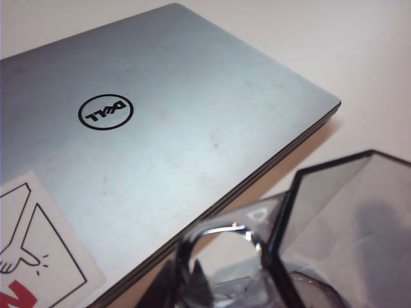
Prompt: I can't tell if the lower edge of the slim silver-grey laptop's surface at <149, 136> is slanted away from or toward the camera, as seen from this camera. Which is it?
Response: toward

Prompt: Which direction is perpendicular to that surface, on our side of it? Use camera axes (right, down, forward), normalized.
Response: (0.06, -0.63, -0.78)

